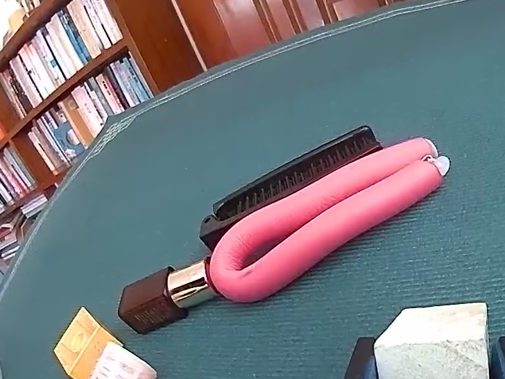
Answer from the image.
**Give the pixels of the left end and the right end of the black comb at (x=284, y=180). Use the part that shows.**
(x=196, y=230) and (x=375, y=134)

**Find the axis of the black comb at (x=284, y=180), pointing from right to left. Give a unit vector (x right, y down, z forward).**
x=-0.87, y=0.46, z=0.18

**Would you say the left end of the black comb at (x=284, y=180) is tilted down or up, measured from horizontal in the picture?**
down

